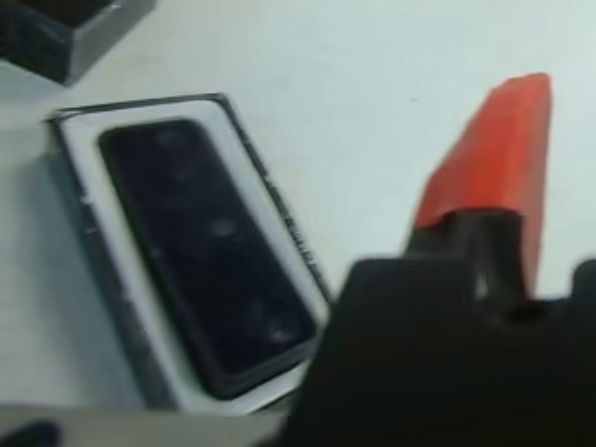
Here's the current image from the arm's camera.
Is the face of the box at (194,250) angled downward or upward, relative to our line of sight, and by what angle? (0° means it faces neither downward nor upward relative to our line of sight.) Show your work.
Normal (right, down, forward): (0.25, -0.49, -0.84)
Result: 28° upward.
